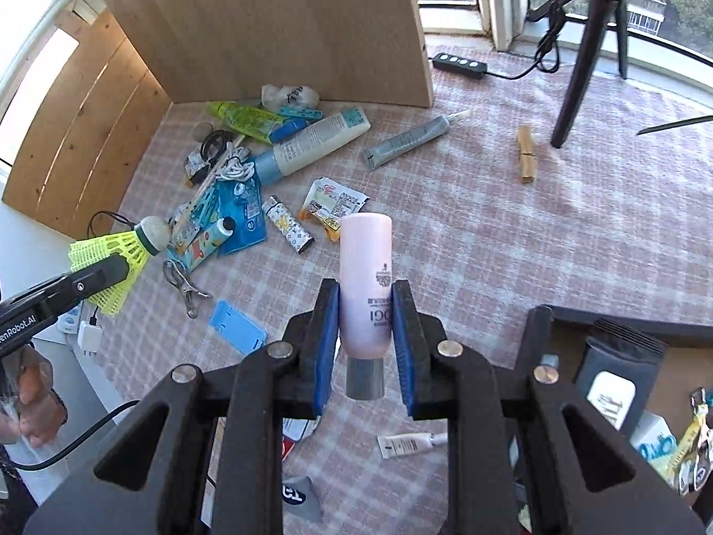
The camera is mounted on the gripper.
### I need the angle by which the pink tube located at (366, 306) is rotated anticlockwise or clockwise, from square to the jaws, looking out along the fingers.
1° clockwise

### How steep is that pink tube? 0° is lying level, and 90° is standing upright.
11°

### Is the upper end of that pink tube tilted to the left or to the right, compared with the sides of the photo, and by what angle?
1° to the right

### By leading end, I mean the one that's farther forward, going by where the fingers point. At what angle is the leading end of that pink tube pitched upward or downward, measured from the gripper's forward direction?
65° upward

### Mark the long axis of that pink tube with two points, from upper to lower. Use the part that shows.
(367, 211) and (364, 400)

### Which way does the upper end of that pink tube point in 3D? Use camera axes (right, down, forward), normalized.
x=0.02, y=-1.00, z=-0.01

